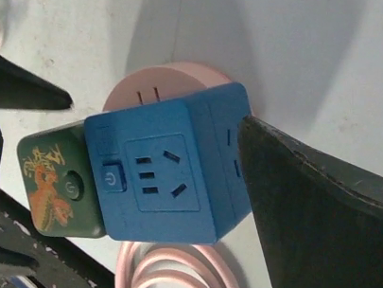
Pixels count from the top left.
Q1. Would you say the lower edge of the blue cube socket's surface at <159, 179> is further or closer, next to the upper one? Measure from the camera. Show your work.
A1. Normal (right, down, forward): [-0.47, 0.23, -0.85]
Result: Further.

